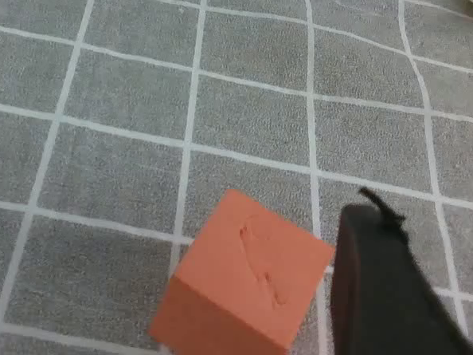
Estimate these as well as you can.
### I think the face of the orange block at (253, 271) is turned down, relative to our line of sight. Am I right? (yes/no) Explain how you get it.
Normal (right, down, forward): [0.28, -0.55, -0.78]
Result: No

